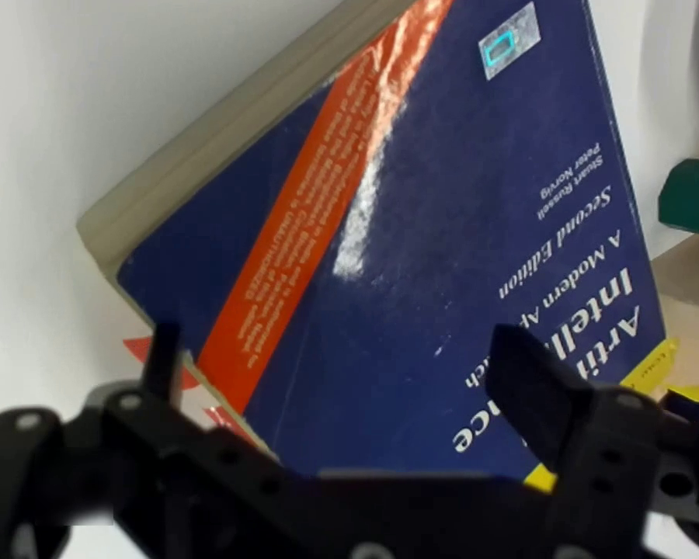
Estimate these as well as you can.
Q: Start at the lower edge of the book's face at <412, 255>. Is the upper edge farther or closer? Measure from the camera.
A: Closer
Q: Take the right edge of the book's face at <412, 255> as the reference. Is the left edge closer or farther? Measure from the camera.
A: Closer
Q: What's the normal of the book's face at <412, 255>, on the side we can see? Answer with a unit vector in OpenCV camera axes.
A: [0.59, 0.29, -0.75]
